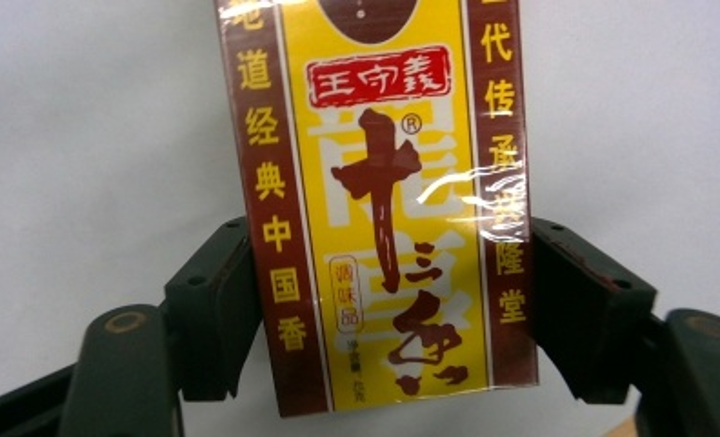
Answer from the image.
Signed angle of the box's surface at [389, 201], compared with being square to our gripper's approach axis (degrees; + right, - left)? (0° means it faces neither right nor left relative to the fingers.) 1
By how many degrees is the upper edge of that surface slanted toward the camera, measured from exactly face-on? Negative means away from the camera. 7
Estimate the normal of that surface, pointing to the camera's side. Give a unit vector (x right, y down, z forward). x=0.04, y=0.16, z=-0.99
